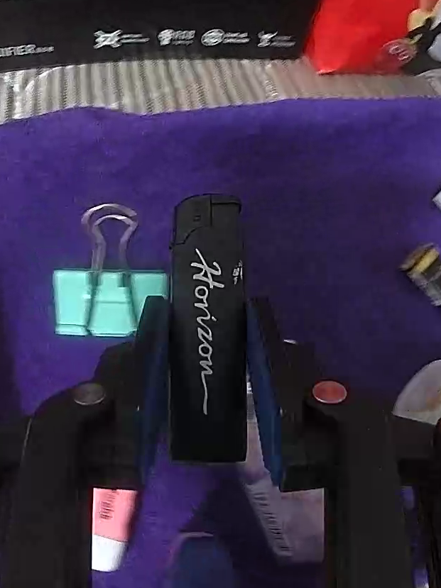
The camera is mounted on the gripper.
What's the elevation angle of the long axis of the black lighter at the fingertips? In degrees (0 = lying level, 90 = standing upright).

5 degrees

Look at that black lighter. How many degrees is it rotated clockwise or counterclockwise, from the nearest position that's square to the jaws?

0 degrees

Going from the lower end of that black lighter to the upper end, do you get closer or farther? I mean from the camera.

Farther

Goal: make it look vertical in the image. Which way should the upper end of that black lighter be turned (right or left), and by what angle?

0 degrees

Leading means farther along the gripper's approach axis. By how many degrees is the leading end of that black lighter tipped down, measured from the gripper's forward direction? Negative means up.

-47

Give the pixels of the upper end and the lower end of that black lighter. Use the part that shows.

207,194 and 207,462

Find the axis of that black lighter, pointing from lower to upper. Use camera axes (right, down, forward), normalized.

(-0.01, -0.97, 0.25)

